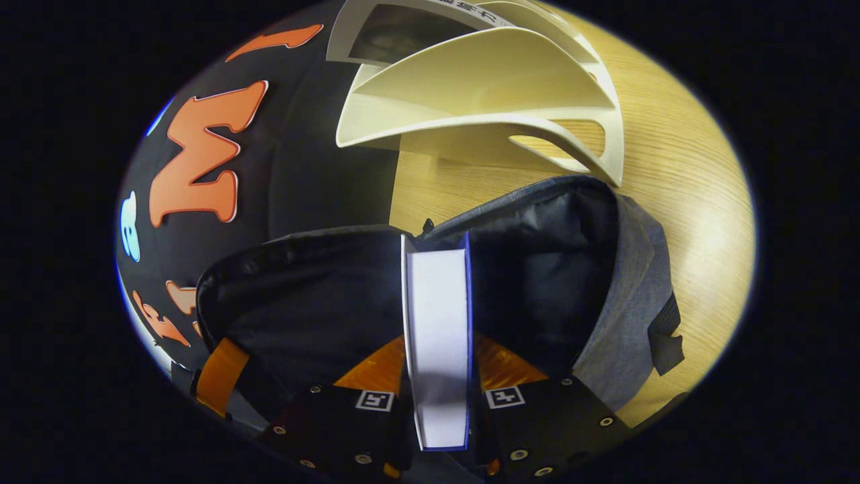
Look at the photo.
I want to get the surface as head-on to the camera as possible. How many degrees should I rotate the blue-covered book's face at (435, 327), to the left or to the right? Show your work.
Normal (right, down, forward): (-0.08, -0.17, -0.98)
Result: Turn it right by 3°.

